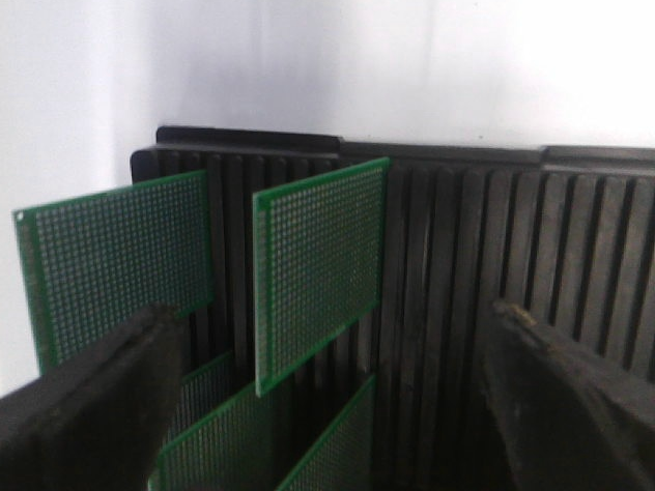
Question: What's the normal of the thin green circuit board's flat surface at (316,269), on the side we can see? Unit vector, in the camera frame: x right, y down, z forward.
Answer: [0.84, 0.18, -0.51]

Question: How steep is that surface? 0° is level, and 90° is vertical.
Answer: 71 deg

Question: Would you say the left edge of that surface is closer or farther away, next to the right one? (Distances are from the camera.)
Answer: closer

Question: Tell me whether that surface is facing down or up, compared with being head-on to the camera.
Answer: down

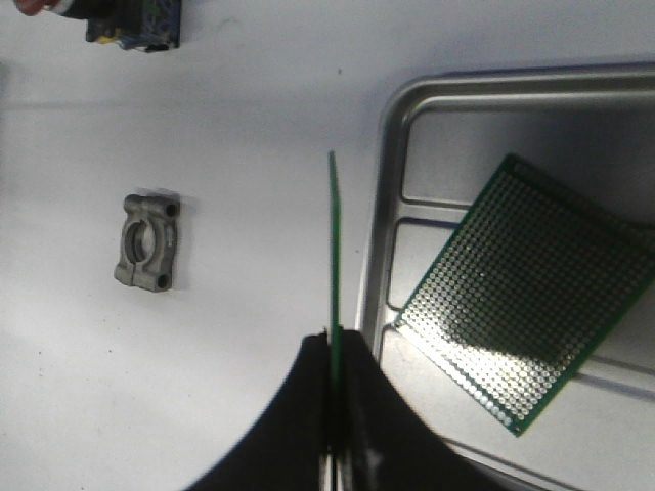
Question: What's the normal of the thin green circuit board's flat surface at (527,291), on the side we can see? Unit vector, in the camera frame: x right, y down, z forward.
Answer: [-0.58, 0.02, -0.82]

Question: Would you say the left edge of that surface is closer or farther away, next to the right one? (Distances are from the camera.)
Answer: farther away

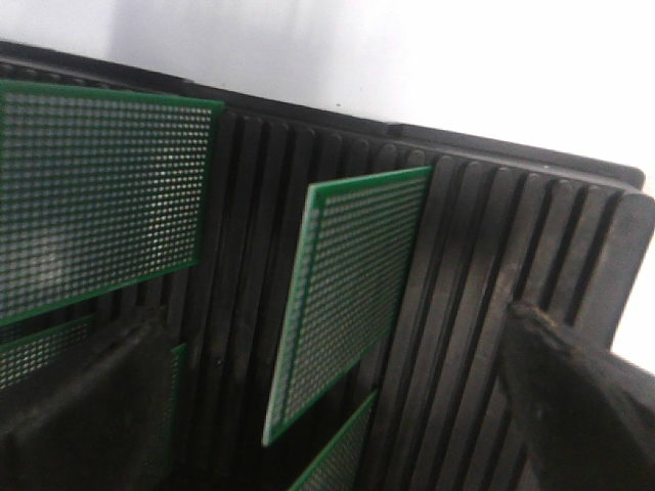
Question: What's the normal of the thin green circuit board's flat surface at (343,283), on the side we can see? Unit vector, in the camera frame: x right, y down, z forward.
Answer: [0.87, 0.29, -0.41]

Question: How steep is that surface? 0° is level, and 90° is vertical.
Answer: 71 deg

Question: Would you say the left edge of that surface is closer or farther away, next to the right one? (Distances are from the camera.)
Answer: closer

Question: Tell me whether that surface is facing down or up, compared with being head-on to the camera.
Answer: down

